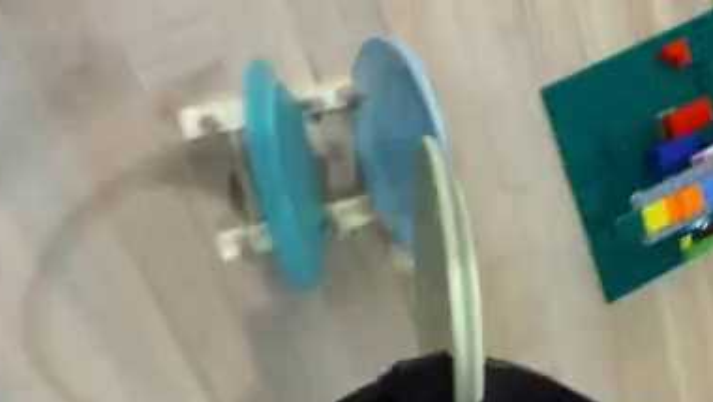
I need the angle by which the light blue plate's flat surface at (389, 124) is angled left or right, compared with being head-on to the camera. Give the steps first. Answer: Normal (right, down, forward): (-0.89, 0.26, -0.36)
Result: left by 64°
